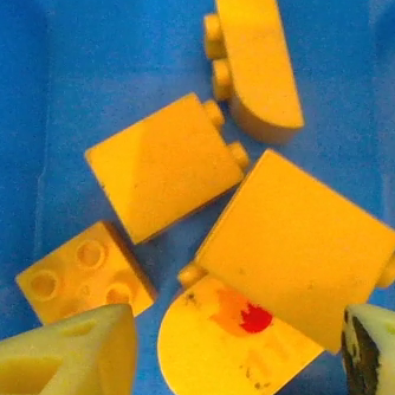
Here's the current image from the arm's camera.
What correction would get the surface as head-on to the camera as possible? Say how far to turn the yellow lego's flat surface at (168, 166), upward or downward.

Turn it 10° down.

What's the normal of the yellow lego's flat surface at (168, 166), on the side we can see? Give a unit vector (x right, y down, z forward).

(0.03, -0.10, -0.99)

